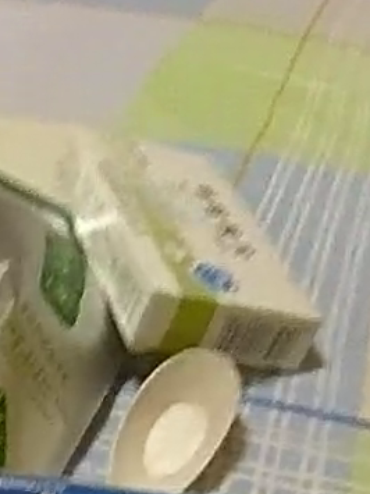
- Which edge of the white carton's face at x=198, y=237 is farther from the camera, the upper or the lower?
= Upper
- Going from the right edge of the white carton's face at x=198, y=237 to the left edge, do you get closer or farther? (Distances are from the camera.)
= Closer
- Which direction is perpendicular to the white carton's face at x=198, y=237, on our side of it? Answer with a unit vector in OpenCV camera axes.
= x=0.38, y=-0.81, z=-0.44
